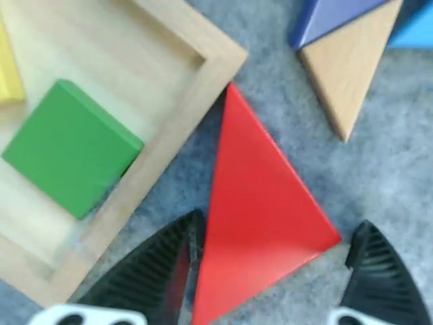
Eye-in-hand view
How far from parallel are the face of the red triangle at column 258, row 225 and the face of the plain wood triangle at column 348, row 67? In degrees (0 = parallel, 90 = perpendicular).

2 degrees

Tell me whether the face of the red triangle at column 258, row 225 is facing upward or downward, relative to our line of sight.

Downward

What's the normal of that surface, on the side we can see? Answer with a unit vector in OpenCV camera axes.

x=-0.09, y=0.21, z=-0.97

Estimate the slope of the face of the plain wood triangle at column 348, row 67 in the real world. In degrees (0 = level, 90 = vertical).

2 degrees

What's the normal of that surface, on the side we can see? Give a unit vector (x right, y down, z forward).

x=-0.08, y=0.18, z=-0.98

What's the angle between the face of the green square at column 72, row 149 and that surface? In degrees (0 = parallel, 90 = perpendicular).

2 degrees

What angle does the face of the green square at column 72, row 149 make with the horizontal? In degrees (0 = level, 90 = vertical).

1 degree

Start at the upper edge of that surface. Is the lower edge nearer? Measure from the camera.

No

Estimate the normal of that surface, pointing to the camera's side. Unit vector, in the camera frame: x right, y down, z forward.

x=-0.06, y=0.20, z=-0.98

